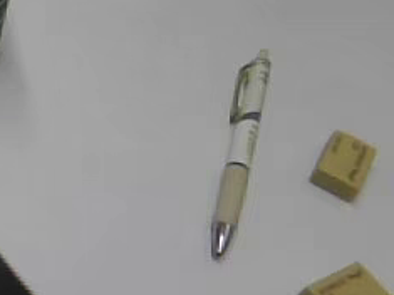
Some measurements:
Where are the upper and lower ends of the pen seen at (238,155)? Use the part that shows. (258,50) and (219,260)
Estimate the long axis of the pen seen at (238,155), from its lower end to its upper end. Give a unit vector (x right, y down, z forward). x=0.16, y=-0.72, z=0.67
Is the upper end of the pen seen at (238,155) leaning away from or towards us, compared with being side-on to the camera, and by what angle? 43 degrees away from us
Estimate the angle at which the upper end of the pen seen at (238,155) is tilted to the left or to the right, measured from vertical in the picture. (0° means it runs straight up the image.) 10 degrees to the right
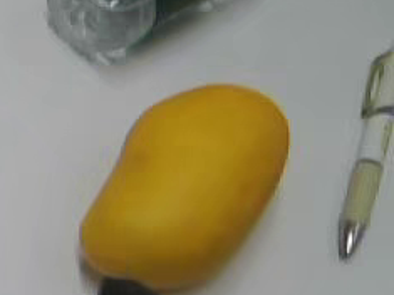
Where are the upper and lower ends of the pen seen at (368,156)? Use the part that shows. (390,50) and (347,260)
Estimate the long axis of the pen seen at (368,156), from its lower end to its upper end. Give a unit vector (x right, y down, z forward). x=0.24, y=-0.73, z=0.64
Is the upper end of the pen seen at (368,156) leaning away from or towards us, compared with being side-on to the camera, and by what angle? 42 degrees away from us
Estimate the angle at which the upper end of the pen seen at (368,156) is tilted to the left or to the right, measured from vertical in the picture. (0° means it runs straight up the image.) 11 degrees to the right
